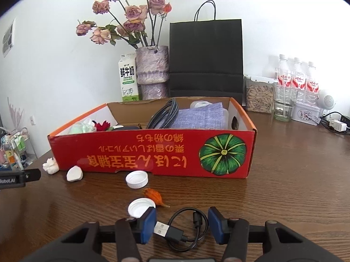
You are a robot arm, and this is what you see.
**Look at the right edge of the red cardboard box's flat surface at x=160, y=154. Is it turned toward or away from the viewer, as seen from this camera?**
toward

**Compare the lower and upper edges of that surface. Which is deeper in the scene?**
lower

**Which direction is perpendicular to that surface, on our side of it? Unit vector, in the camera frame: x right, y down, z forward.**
[-0.16, 0.39, -0.90]

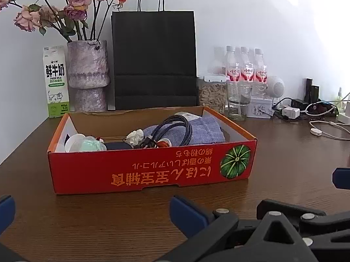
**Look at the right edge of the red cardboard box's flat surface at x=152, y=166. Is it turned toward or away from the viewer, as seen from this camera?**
away

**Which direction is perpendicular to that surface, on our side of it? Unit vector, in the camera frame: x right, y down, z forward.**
[0.31, 0.36, -0.88]

